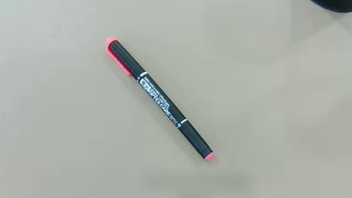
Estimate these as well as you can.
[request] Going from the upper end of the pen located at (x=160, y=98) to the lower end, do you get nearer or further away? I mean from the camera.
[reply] Nearer.
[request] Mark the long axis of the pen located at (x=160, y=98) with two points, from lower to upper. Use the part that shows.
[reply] (x=211, y=158) and (x=107, y=40)
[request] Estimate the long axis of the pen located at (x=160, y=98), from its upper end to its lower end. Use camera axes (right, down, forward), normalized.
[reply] x=0.63, y=0.72, z=-0.29
